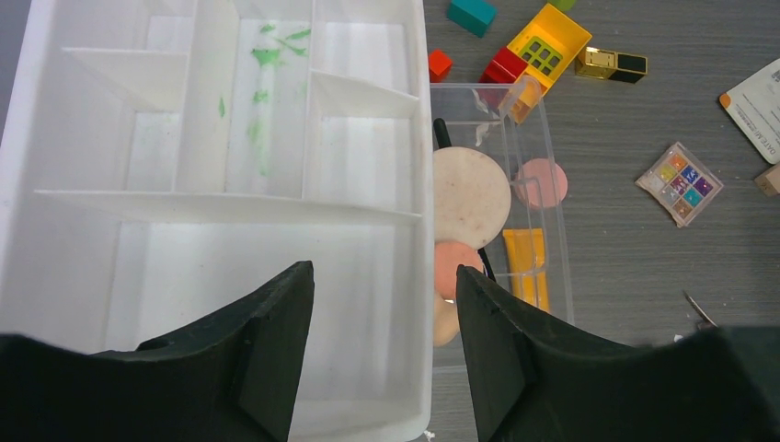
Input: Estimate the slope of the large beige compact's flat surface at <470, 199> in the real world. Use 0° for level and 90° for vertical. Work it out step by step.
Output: Normal (right, down, forward): (-0.10, -0.17, -0.98)
Up: (0.06, -0.21, -0.98)
Result: 9 deg
